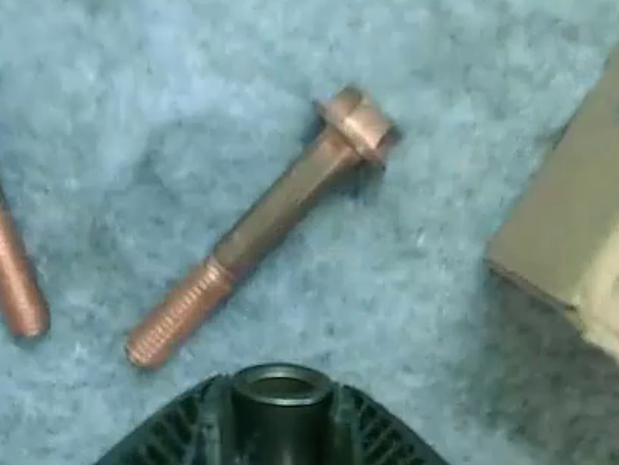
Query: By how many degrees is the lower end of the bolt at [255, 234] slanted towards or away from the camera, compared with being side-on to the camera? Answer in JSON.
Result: {"direction": "away", "degrees": 11}
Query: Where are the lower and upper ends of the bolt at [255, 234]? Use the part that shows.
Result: [134, 363] and [375, 106]
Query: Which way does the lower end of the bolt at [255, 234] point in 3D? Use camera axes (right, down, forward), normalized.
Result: [-0.69, 0.72, 0.12]
